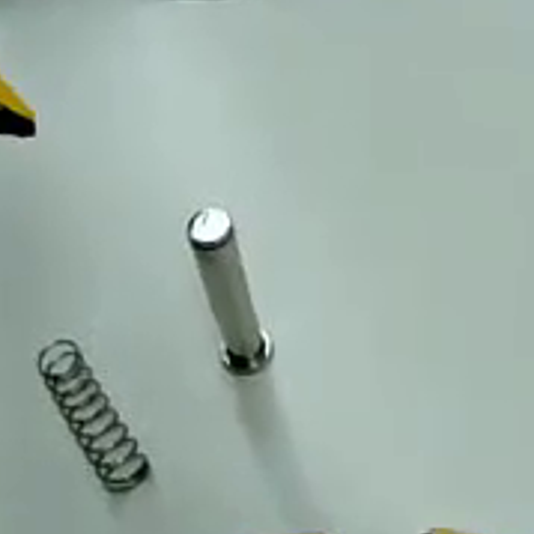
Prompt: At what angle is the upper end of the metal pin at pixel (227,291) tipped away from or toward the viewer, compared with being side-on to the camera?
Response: 52 degrees toward

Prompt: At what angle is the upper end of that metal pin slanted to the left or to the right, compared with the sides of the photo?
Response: 17 degrees left

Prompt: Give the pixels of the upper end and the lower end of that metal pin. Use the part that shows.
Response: (203,209) and (253,372)

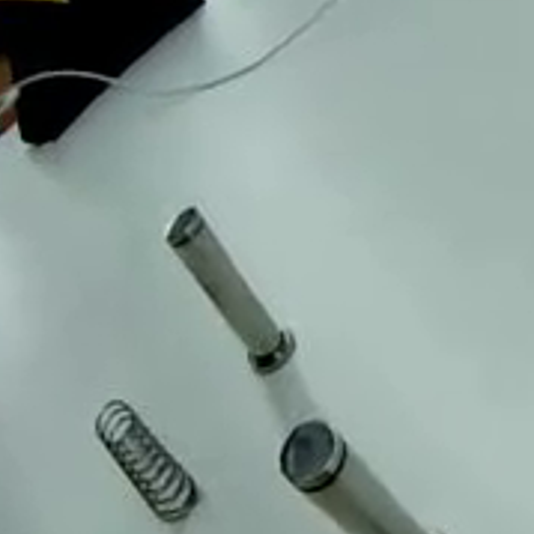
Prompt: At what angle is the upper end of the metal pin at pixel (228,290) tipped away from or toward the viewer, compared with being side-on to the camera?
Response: 36 degrees toward

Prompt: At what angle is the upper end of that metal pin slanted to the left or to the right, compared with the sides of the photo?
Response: 35 degrees left

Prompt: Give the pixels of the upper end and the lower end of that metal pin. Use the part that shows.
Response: (177,215) and (283,363)

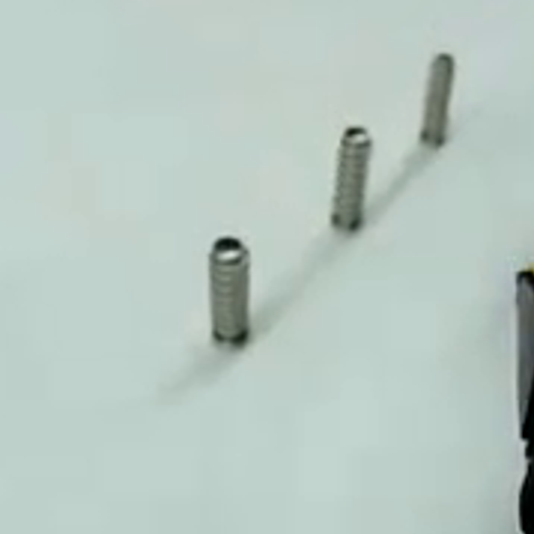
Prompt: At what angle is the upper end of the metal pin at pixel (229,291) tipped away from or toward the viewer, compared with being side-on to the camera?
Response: 50 degrees toward

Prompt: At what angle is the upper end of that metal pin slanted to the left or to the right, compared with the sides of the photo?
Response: 2 degrees left

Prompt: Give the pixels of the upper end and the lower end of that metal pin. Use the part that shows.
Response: (227,237) and (231,344)

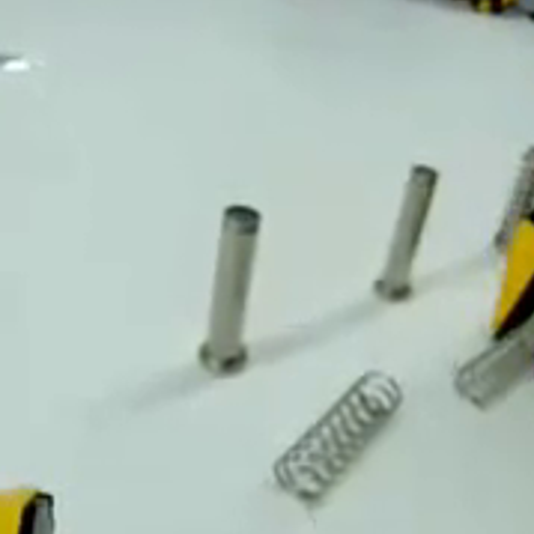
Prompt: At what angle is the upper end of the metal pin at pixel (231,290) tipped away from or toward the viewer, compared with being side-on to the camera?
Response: 36 degrees toward

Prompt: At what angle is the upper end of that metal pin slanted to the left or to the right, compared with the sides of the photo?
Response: 8 degrees right

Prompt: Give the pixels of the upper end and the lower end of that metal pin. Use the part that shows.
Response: (243,206) and (220,374)

